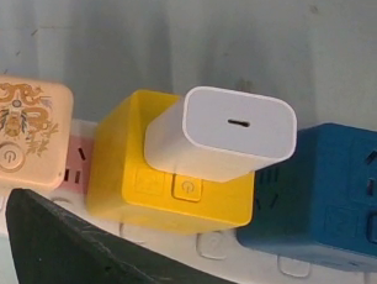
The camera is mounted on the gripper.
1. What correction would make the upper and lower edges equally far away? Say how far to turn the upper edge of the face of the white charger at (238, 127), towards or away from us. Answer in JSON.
{"turn": "towards", "degrees": 17}
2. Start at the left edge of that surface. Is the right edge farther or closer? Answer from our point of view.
farther
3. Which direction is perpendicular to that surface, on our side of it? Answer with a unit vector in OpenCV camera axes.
(0.42, -0.24, -0.87)
